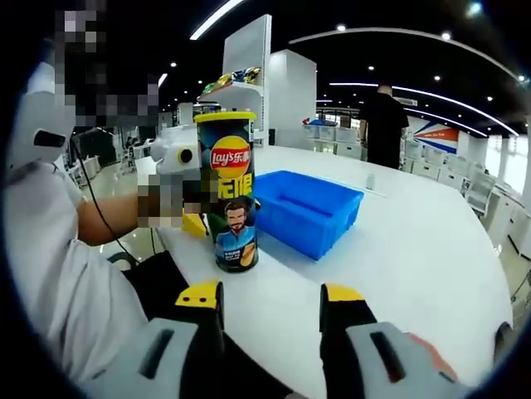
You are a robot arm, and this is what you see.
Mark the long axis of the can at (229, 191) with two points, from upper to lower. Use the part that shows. (224, 111) and (241, 271)
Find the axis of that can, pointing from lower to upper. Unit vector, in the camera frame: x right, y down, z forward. x=-0.02, y=-0.91, z=-0.42
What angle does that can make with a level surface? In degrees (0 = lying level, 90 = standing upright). 89 degrees
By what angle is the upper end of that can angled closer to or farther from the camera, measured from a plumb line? 1 degree closer to the camera
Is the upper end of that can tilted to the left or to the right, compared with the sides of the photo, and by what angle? 6 degrees to the left
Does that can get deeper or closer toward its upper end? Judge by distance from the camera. Closer
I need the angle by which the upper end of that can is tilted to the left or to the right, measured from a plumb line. 0 degrees
